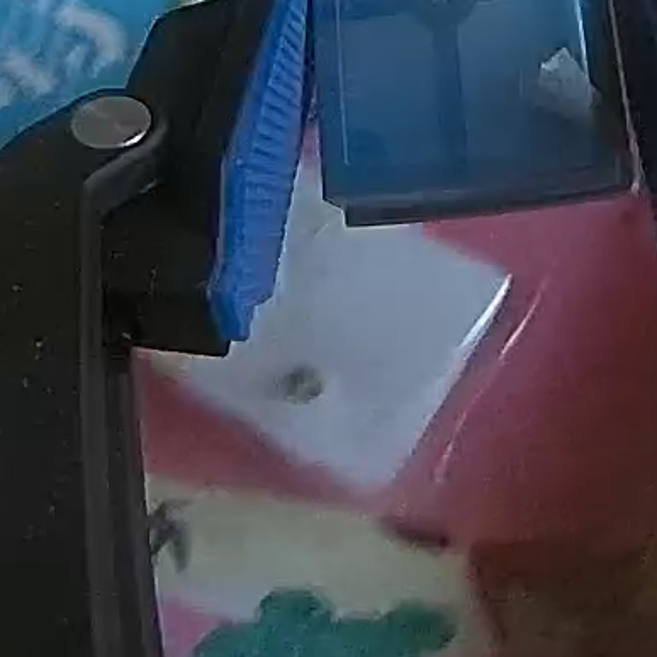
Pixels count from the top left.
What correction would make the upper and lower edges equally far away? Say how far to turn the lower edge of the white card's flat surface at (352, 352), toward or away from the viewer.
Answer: Turn it 4° toward the viewer
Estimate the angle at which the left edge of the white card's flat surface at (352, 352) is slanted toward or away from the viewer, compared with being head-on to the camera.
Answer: 10° away
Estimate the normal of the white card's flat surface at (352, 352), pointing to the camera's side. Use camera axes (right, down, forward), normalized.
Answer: [-0.19, 0.05, -0.98]
